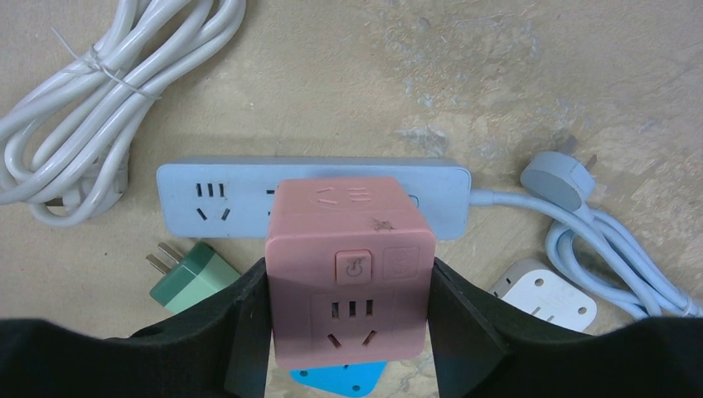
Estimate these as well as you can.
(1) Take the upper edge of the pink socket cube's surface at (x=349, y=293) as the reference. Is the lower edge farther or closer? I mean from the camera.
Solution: Farther.
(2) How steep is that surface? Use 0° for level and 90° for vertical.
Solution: 7°.
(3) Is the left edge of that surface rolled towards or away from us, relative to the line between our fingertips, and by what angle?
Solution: Towards by 7°.
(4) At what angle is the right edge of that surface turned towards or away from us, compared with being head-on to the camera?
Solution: Away by 7°.
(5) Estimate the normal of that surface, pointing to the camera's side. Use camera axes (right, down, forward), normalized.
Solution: x=0.10, y=0.34, z=-0.94
